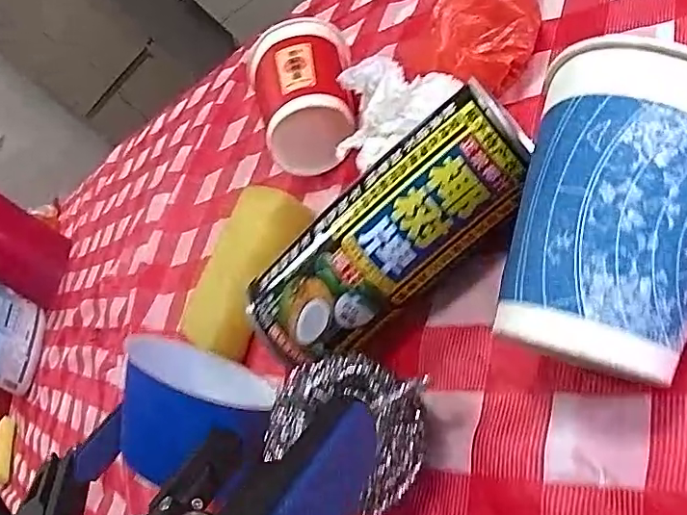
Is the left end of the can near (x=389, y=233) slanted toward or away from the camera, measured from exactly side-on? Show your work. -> Ends: left (x=268, y=349); right (x=516, y=122)
Axis, right to left (right, down, forward): [-0.68, 0.62, 0.38]
Result: Away.
